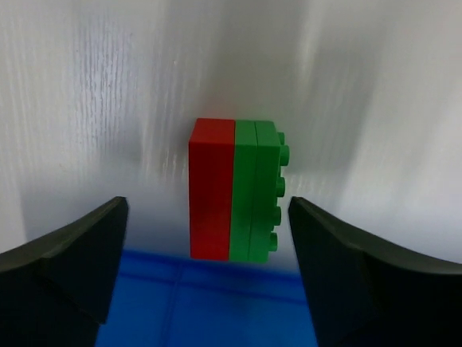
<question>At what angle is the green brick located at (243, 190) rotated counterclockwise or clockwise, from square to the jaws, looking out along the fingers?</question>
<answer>2 deg clockwise</answer>
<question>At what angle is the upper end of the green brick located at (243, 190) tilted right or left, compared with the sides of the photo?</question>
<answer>4 deg right</answer>
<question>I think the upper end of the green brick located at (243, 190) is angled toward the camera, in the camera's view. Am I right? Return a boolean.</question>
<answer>true</answer>
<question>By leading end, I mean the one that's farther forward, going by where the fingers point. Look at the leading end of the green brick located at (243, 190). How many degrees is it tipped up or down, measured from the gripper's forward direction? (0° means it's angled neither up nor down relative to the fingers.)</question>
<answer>65 deg up</answer>
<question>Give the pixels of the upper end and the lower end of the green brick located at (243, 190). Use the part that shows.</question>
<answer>(248, 121) and (237, 261)</answer>
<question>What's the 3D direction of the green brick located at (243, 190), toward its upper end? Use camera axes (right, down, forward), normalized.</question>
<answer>(0.05, -0.89, -0.44)</answer>
